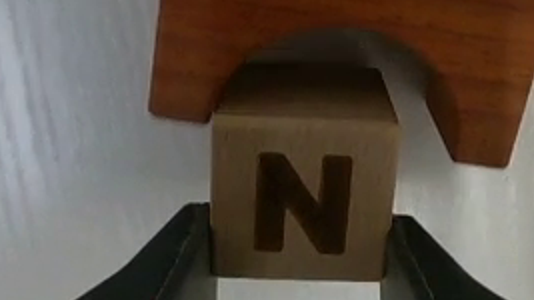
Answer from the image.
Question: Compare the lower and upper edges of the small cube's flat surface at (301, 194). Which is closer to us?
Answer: Upper

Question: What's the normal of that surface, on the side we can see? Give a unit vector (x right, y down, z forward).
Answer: [-0.01, 0.39, -0.92]

